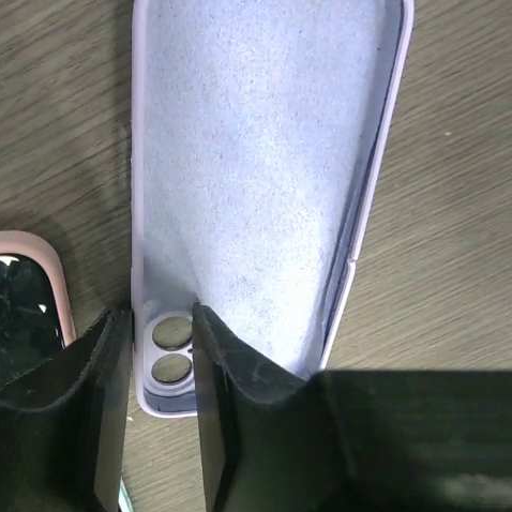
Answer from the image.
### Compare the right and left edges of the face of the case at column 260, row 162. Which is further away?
Right.

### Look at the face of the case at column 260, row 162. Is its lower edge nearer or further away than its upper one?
Further away.

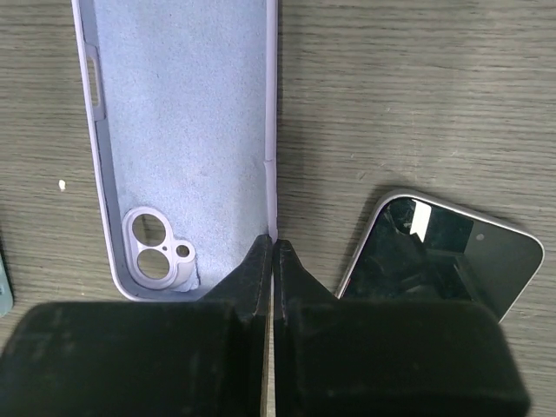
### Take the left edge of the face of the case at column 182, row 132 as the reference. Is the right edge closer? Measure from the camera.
Yes.

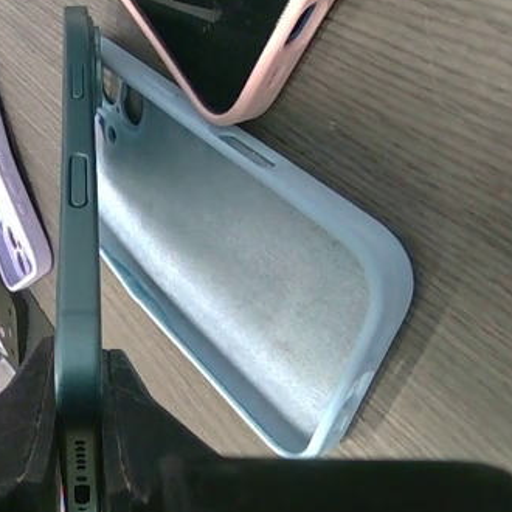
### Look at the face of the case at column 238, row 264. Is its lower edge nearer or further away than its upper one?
Further away.

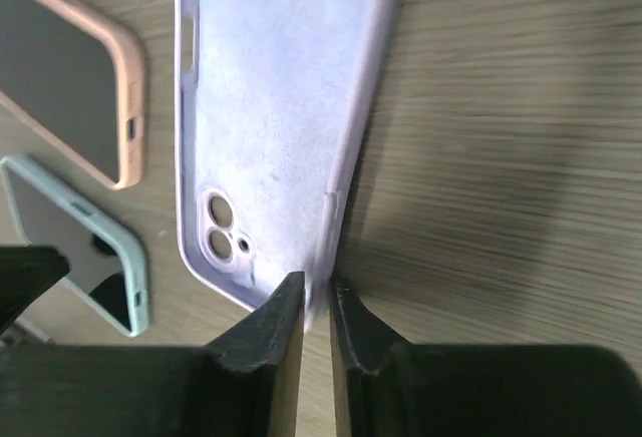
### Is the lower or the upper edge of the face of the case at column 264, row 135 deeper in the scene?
Lower.

